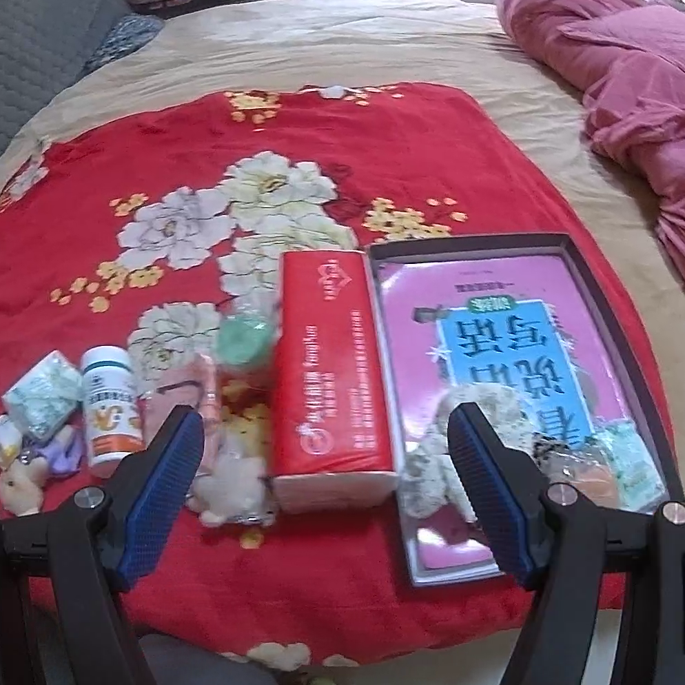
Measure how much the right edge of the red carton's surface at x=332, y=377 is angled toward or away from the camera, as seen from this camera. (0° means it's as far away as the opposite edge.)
3 degrees away
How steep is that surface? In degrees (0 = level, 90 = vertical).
5 degrees
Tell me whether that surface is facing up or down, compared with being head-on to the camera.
Up
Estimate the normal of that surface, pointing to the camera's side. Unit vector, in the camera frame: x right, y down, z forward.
x=0.06, y=-0.56, z=-0.83
